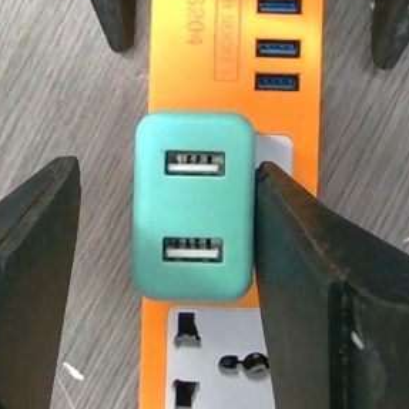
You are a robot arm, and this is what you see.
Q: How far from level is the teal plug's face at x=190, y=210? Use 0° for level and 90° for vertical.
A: 6°.
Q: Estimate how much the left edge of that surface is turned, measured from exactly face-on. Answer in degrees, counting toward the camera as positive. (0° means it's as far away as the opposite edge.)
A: 1
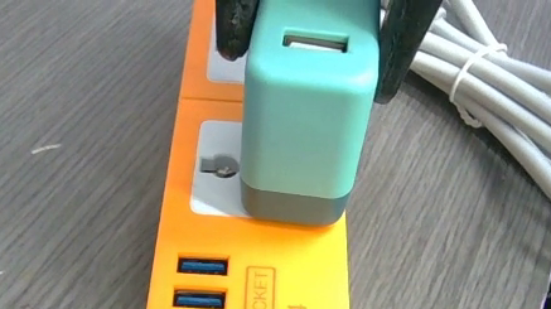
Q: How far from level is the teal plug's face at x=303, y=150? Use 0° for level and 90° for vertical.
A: 86°.
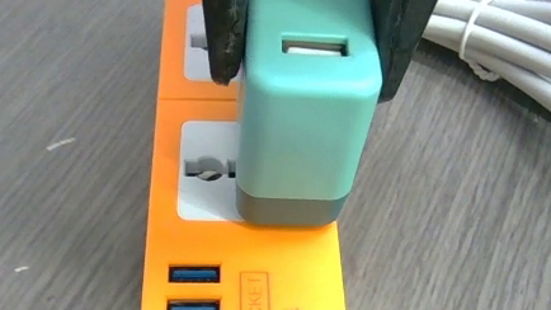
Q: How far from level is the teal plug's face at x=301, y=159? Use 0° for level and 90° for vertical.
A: 85°.
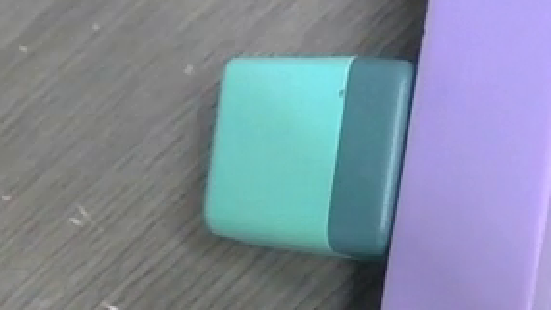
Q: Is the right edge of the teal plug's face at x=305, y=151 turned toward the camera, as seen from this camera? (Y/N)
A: Y
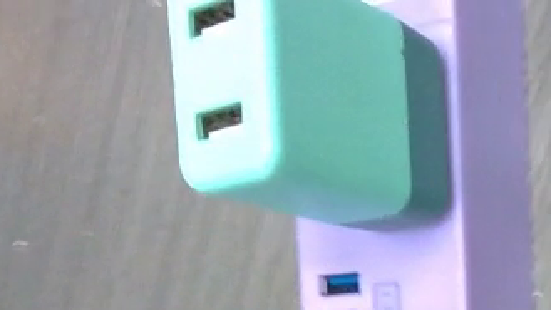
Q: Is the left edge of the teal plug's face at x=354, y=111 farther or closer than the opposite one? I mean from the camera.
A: Closer.
